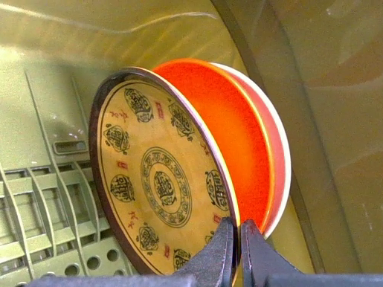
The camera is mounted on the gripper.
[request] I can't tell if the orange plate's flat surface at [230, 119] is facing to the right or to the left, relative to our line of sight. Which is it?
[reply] left
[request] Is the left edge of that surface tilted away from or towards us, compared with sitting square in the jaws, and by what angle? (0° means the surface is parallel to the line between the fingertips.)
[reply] 15° away
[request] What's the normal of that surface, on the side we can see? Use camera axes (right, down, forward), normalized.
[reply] [-0.42, -0.02, -0.91]
